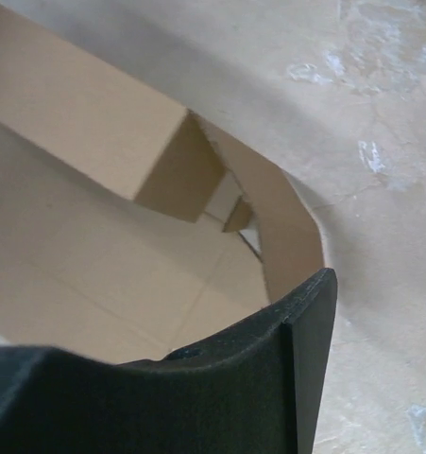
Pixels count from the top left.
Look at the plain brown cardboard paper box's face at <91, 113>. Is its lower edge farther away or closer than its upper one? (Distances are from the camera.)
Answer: Closer
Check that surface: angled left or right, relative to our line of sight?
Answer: Left
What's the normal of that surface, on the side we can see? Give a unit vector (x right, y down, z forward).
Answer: x=-0.55, y=-0.12, z=-0.83
